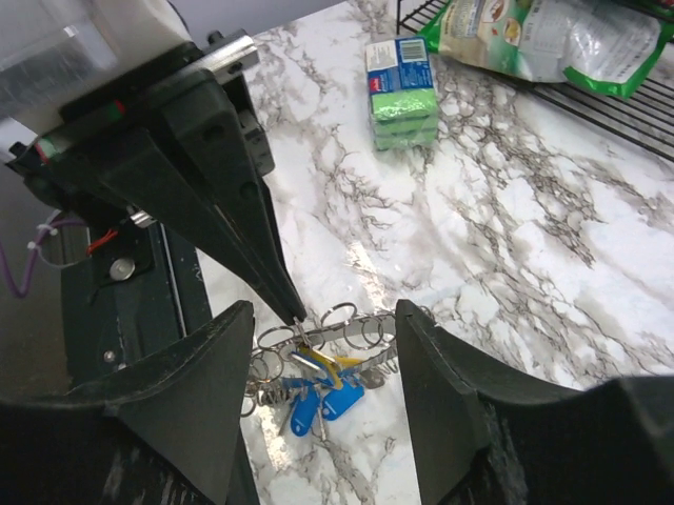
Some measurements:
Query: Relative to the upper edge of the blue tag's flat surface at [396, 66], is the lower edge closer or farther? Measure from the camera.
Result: Closer
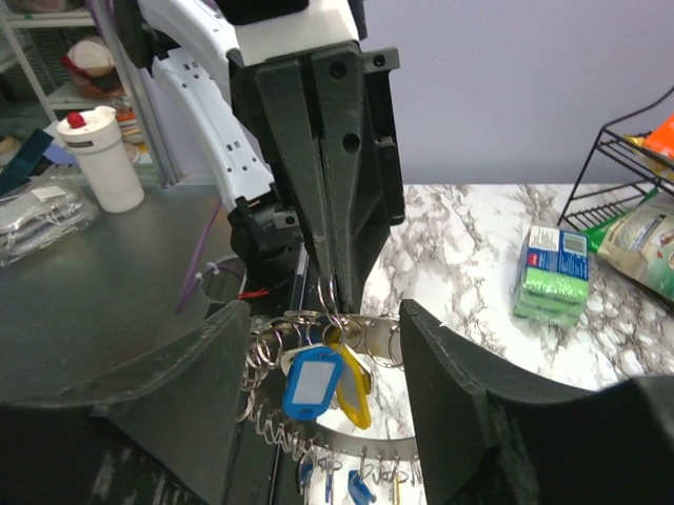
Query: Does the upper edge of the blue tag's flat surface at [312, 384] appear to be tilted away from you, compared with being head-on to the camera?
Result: No
